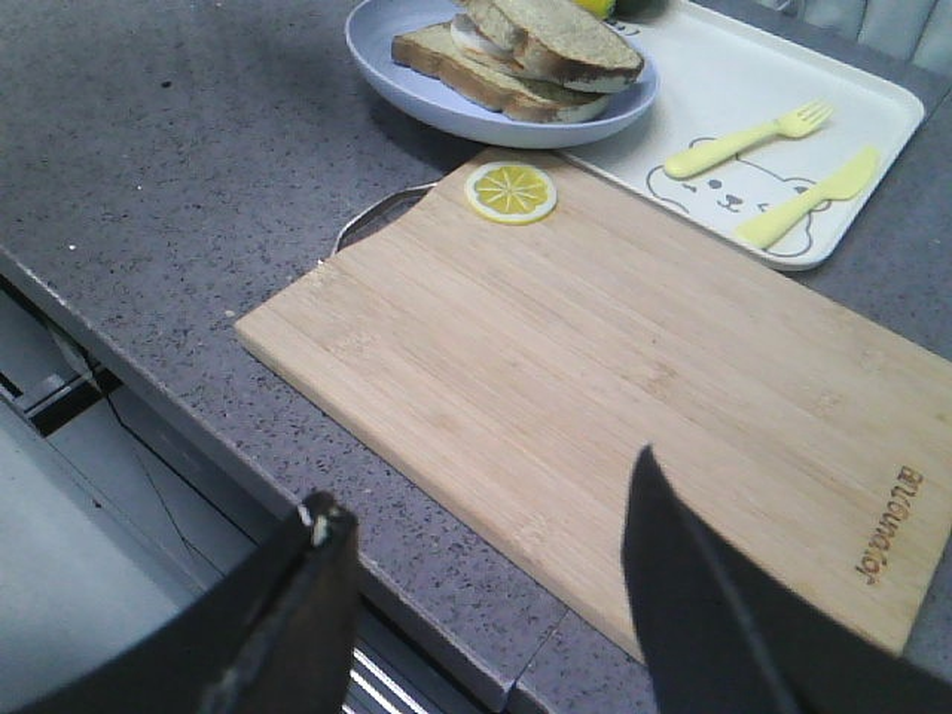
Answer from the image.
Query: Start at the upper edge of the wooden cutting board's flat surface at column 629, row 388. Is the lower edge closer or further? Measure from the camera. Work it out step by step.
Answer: Normal (right, down, forward): x=0.07, y=-0.62, z=-0.78
Result: Closer
